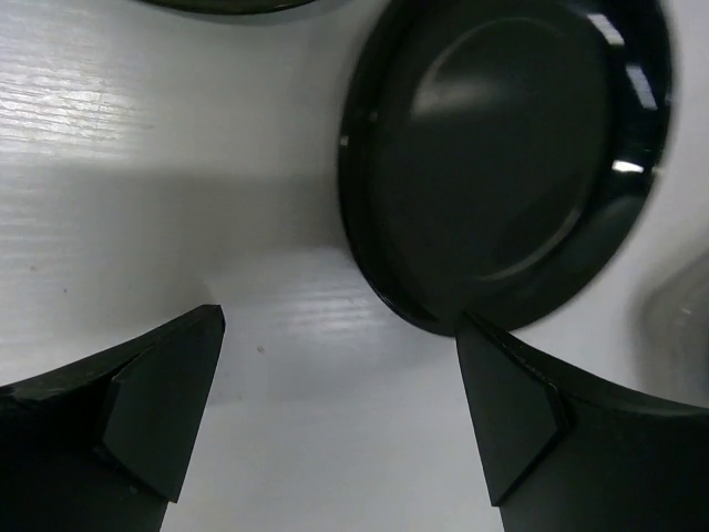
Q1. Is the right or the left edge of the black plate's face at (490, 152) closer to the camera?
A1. the left edge

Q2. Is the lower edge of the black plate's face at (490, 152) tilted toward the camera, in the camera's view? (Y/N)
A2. N

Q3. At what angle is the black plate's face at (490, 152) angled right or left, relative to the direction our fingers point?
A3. right by 24°

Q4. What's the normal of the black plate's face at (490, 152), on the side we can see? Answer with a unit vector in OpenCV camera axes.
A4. [0.35, 0.32, -0.88]

